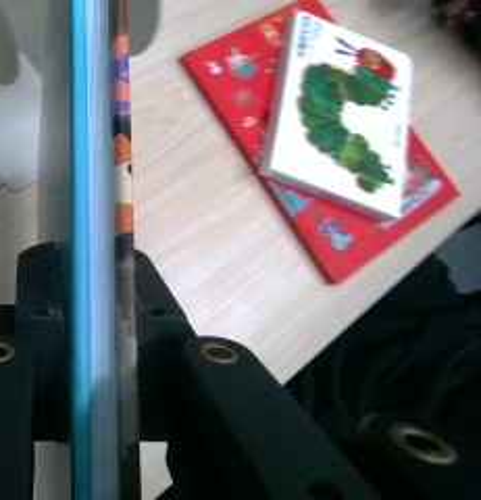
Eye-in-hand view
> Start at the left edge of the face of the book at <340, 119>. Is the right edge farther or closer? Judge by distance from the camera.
farther
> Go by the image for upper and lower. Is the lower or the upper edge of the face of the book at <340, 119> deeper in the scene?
upper
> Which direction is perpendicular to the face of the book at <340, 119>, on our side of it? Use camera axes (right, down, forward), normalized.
[0.54, -0.24, -0.81]
